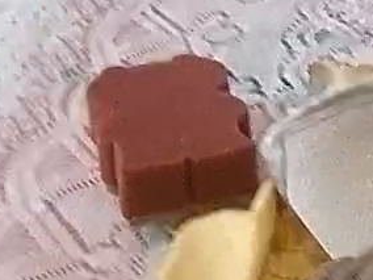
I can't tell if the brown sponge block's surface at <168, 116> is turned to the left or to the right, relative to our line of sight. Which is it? Left.
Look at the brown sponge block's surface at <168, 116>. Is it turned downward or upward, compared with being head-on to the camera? Up.
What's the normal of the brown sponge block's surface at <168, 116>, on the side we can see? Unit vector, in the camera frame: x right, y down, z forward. x=-0.09, y=-0.86, z=-0.50
